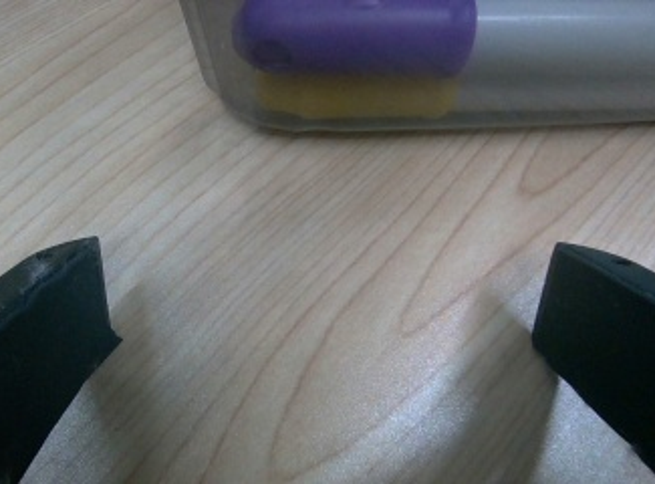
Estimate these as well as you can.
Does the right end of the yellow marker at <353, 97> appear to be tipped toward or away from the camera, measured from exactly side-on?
away
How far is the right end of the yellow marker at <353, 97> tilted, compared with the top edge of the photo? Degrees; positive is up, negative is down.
-1
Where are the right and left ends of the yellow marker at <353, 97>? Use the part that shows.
<455, 100> and <256, 95>
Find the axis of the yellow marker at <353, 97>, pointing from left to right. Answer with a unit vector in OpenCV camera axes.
(0.99, 0.02, 0.13)
